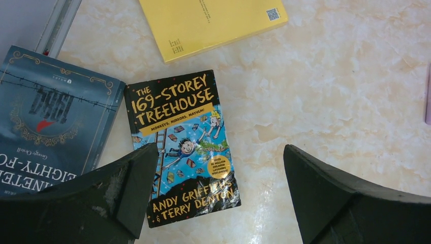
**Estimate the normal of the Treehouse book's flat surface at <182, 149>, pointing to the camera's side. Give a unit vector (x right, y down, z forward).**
x=0.11, y=-0.08, z=-0.99

